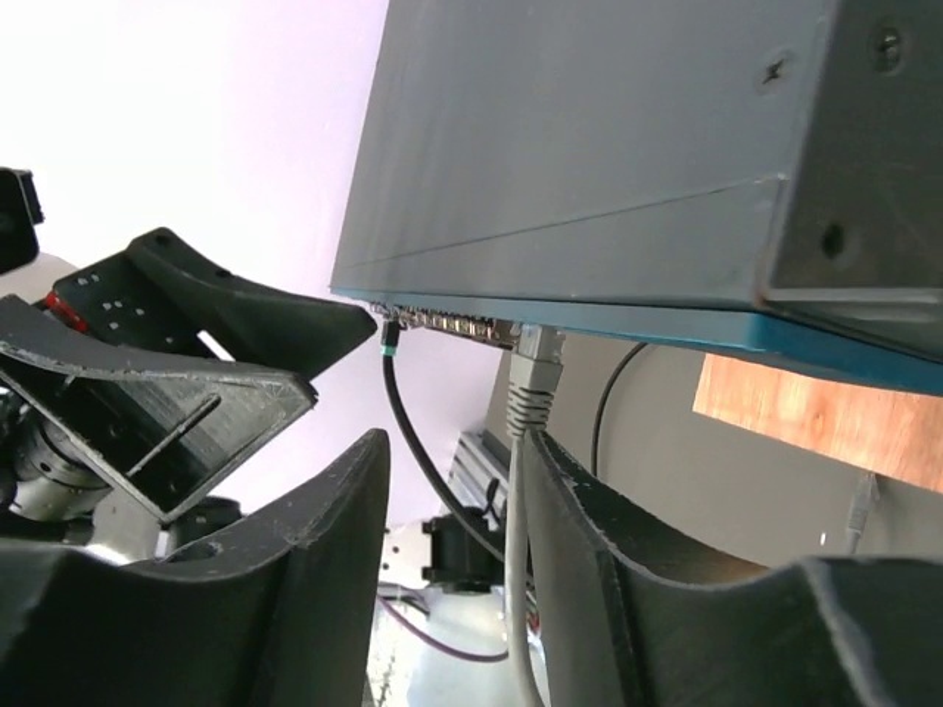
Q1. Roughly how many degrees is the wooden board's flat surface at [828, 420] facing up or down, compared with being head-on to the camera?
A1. 6° up

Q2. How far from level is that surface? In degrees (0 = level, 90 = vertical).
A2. 2°

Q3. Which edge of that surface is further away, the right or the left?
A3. Left

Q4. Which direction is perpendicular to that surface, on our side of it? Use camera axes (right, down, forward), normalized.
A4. (-0.91, -0.15, -0.39)

